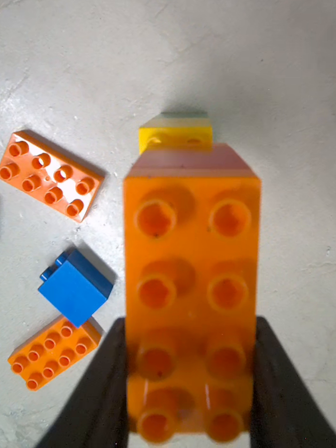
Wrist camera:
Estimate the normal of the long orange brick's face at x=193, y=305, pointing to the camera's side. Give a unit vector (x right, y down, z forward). (-0.02, 0.26, -0.97)
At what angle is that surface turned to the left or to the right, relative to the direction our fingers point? 3 degrees to the right
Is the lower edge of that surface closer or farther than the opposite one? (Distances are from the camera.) farther
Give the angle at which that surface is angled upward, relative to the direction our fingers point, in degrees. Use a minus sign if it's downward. 22
